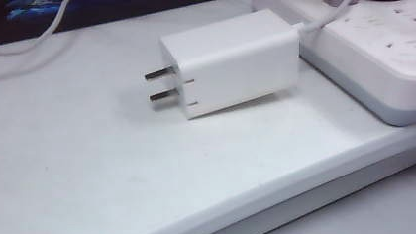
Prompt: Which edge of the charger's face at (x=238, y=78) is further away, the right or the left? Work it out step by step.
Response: Normal (right, down, forward): (0.37, 0.41, -0.84)
Result: the right edge

